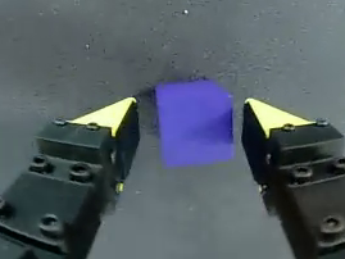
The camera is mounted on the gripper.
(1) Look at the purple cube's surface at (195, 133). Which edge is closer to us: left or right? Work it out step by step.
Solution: Normal (right, down, forward): (0.10, 0.37, -0.93)
Result: the left edge
